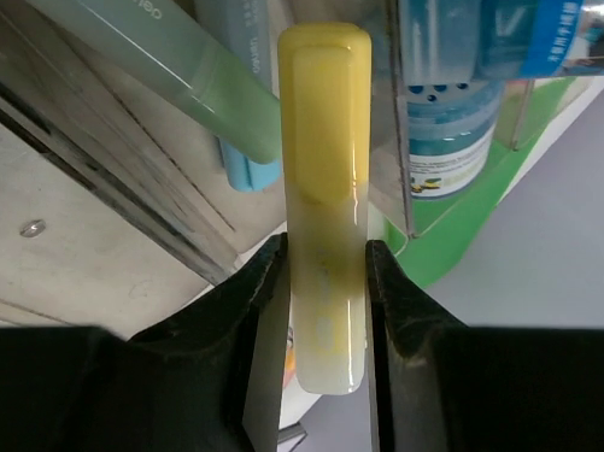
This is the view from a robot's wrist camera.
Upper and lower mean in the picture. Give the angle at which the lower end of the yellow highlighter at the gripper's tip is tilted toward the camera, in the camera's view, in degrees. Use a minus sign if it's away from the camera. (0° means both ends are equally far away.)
-33
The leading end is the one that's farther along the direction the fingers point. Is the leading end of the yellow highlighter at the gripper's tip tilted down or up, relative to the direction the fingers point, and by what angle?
Up by 65°
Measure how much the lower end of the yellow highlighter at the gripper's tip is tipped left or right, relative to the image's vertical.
0°
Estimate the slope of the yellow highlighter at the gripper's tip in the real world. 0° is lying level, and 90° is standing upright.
20°
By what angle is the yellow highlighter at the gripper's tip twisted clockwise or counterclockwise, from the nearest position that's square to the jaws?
Clockwise by 1°
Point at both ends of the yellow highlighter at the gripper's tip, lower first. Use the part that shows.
(325, 393) and (326, 23)
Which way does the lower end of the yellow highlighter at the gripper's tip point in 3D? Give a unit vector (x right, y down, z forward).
[0.02, 0.86, 0.51]
